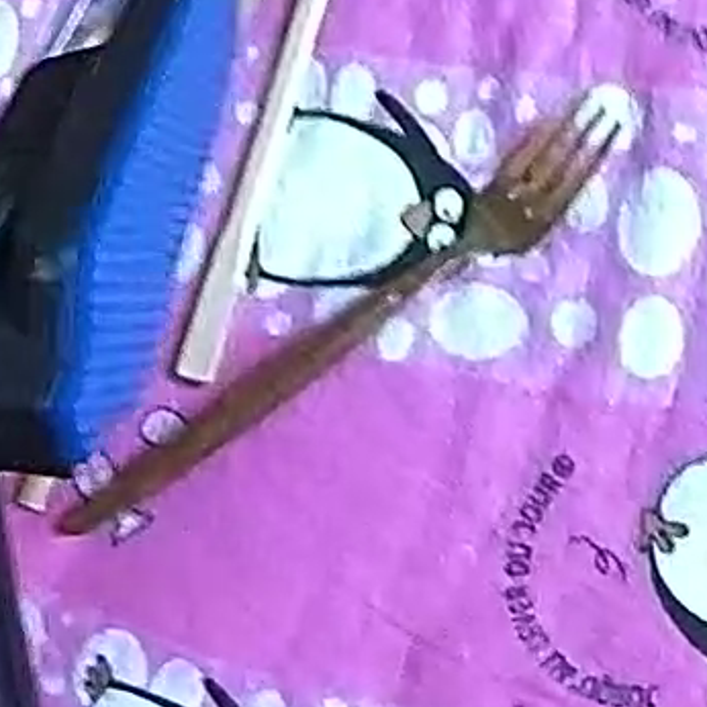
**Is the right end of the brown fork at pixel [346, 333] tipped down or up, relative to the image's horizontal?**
Up.

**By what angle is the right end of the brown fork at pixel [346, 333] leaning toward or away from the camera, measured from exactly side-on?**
3° toward the camera.

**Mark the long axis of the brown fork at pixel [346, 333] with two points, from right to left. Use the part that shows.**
[622, 116] and [56, 527]

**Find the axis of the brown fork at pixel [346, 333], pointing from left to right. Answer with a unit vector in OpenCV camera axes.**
[0.79, -0.61, -0.06]

